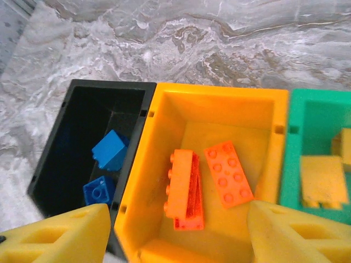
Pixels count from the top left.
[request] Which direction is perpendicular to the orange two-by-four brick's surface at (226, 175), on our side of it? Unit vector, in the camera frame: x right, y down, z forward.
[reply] x=-0.32, y=-0.31, z=-0.89
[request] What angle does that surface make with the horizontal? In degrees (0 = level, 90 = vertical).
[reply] 2 degrees.
